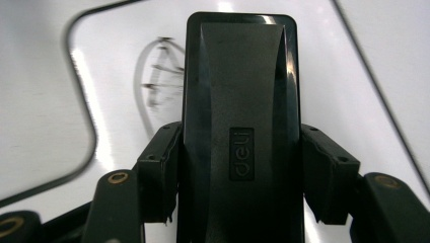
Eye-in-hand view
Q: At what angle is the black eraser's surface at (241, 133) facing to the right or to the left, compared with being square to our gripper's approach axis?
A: 1 degree to the left
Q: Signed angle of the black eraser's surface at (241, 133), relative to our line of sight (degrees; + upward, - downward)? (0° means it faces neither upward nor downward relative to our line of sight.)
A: 6
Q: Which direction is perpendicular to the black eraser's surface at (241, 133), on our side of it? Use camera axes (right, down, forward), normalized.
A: x=-0.01, y=-0.15, z=-0.99
